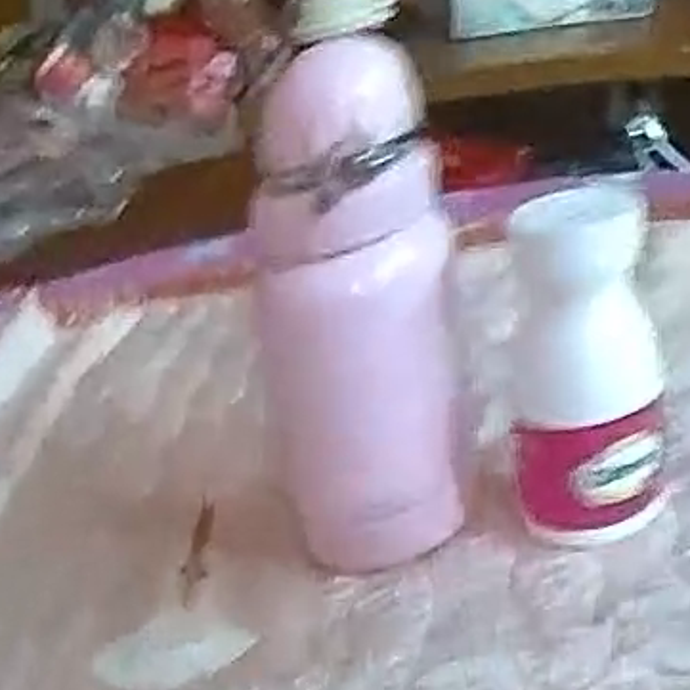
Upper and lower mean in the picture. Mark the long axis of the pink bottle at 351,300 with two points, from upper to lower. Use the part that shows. 336,34 and 394,564
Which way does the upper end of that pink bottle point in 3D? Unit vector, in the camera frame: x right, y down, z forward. x=-0.20, y=-0.93, z=-0.31
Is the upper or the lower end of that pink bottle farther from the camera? the lower end
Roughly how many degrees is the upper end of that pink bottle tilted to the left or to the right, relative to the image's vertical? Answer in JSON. {"direction": "left", "degrees": 6}
